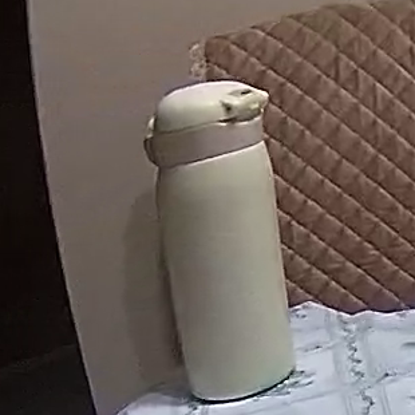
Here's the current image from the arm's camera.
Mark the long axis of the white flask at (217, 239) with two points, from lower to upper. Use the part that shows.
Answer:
(245, 399) and (198, 81)
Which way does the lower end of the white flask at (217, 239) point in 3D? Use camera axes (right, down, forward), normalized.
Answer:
[0.20, 0.96, 0.19]
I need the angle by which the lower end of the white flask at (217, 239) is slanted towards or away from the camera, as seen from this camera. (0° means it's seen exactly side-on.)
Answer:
13 degrees away
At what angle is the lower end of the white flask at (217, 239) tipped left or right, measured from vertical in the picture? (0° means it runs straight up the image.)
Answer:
8 degrees right
